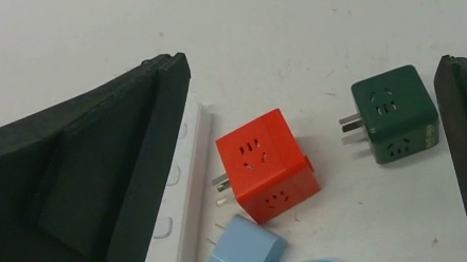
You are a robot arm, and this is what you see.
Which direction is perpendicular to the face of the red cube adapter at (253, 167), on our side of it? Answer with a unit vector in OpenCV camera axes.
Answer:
[-0.33, -0.46, -0.82]
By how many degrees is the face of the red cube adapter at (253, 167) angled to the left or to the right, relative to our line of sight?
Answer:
19° left
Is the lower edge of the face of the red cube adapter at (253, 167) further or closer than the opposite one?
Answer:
closer
